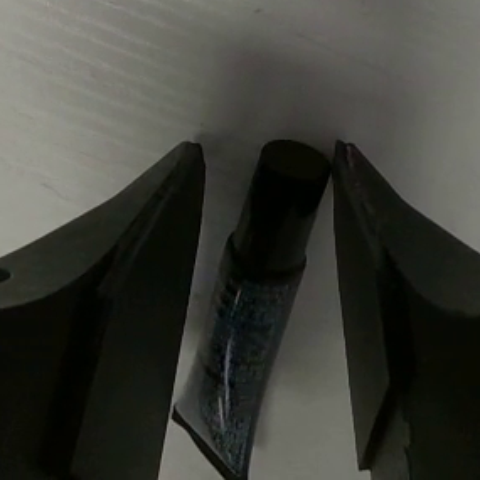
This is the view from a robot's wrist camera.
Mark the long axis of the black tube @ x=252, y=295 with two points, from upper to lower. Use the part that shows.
x=299, y=142 and x=198, y=470
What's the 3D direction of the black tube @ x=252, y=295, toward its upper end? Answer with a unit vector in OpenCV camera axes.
[0.22, -0.79, -0.57]
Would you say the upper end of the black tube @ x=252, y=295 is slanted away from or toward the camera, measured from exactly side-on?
Toward the camera
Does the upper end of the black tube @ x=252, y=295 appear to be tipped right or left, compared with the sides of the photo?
Right
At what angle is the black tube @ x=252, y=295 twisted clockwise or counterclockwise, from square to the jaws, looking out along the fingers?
Clockwise by 17°
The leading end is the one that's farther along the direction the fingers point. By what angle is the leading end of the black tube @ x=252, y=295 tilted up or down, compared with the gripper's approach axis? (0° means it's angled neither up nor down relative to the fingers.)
Up by 61°
